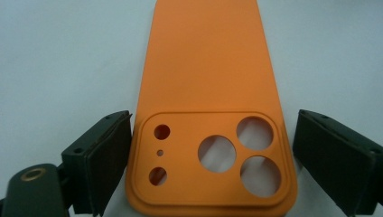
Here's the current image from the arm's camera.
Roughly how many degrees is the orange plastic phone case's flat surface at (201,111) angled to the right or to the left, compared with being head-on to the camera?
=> 0 deg
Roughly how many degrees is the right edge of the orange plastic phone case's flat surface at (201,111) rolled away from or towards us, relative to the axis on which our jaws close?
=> 2 deg towards us
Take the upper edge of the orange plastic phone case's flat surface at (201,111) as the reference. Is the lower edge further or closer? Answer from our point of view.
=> Closer
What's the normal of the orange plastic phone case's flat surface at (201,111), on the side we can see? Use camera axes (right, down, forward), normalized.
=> x=-0.04, y=-0.48, z=-0.87
